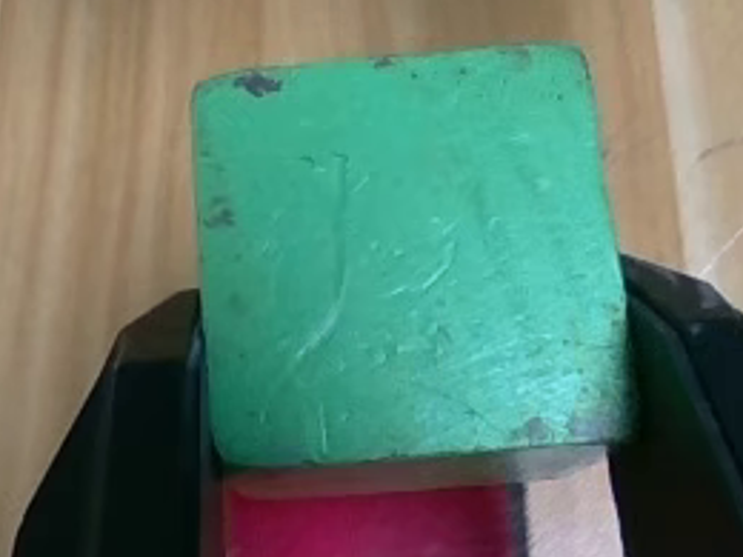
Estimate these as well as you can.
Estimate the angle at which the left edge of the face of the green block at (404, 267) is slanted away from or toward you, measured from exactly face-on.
Toward me by 3°.
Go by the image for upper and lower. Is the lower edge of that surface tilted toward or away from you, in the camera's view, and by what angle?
Toward me by 15°.
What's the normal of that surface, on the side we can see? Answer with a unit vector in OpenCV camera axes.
[0.02, -0.25, -0.97]
